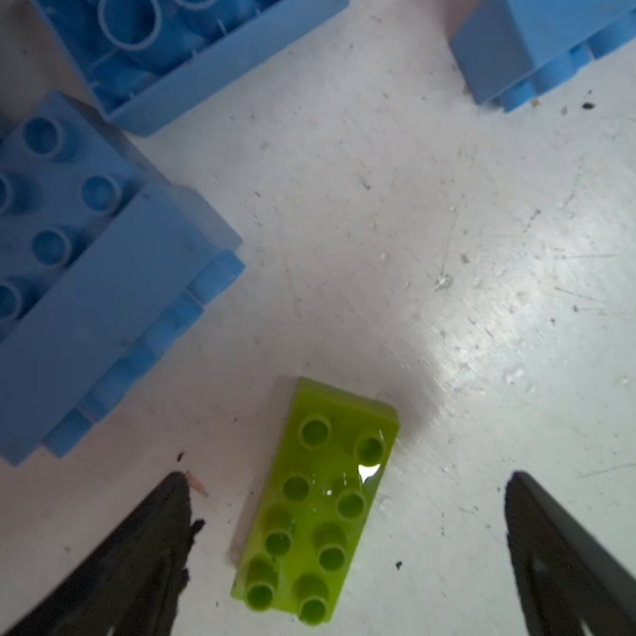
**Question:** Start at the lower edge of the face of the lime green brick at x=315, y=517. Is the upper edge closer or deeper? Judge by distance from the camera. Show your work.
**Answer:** Normal (right, down, forward): [-0.04, 0.23, -0.97]
Result: Closer

